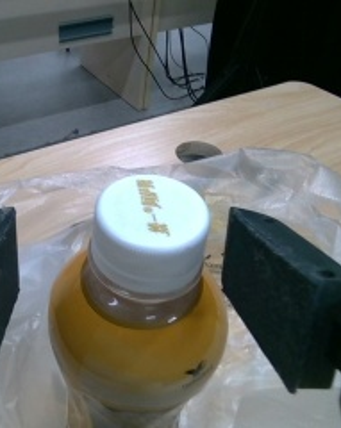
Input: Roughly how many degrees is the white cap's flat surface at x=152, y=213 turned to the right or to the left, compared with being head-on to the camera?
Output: 11 degrees to the right
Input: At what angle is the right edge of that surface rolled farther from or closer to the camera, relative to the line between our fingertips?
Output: 0 degrees
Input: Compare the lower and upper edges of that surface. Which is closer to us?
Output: the lower edge
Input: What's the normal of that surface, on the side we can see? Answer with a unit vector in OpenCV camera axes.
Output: x=0.16, y=-0.72, z=-0.68
